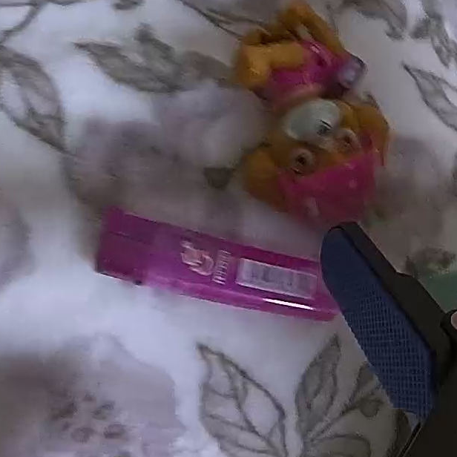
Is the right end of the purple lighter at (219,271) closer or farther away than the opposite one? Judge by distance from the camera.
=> Farther away
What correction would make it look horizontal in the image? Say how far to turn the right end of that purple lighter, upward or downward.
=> Turn it up by 14 degrees
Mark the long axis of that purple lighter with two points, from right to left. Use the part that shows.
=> (343,297) and (97,236)
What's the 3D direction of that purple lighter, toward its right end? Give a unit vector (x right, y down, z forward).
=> (0.91, 0.27, 0.30)
